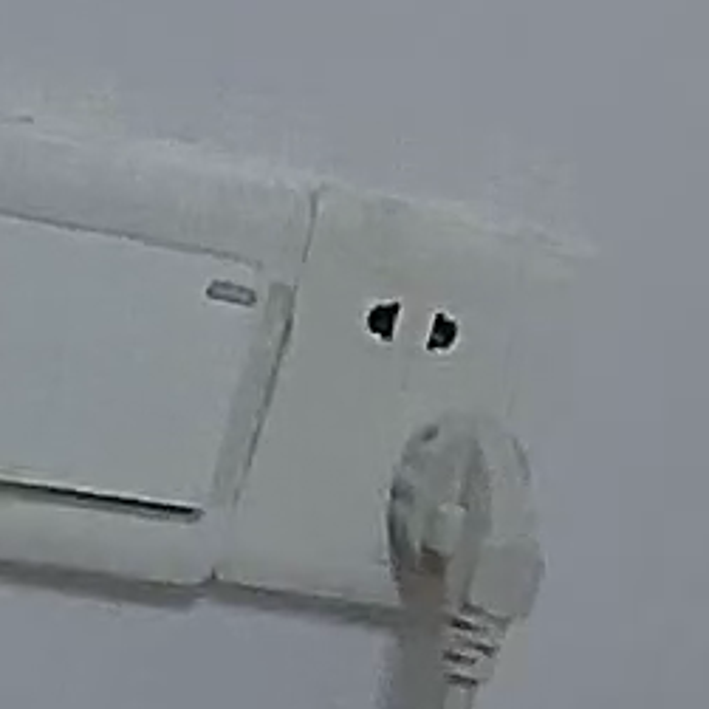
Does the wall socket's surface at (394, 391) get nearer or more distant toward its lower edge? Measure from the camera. more distant
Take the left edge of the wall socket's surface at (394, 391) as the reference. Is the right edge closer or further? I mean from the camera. further
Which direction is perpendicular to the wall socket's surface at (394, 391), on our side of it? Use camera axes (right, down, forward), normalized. x=0.56, y=0.31, z=-0.77
